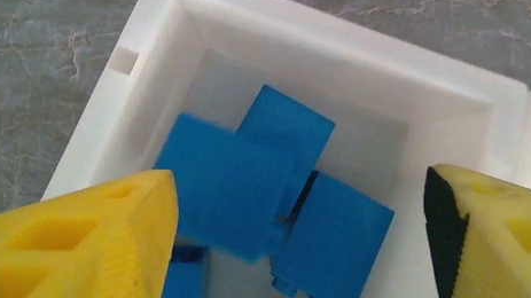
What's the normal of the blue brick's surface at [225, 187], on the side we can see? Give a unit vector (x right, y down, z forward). [0.14, 0.09, -0.99]
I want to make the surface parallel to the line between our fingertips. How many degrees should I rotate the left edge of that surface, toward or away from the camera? turn it away from the camera by 13 degrees
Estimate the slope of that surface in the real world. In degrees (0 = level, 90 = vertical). 10 degrees
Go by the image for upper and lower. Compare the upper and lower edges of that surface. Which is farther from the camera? lower
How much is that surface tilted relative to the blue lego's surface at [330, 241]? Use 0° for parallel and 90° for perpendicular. 7 degrees
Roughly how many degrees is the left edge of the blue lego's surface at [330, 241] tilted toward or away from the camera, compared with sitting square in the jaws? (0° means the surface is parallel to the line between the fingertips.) toward by 8 degrees
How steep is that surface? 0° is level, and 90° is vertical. 3 degrees
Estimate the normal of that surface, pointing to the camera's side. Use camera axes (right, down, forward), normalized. [0.05, 0.01, -1.00]
